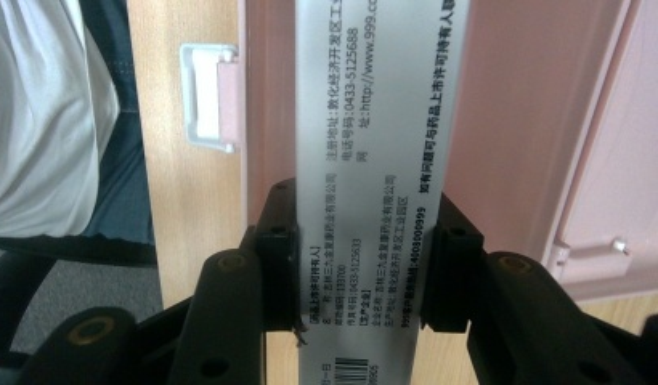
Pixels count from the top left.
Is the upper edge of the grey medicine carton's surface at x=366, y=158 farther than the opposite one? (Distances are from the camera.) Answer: No
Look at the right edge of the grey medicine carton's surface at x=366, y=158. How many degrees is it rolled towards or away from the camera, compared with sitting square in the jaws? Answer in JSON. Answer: {"direction": "towards", "degrees": 1}
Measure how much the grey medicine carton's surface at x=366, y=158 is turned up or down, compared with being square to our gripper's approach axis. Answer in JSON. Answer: {"direction": "down", "degrees": 4}
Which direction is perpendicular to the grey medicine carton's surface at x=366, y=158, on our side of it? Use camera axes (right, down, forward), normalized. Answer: [0.01, 0.38, -0.93]
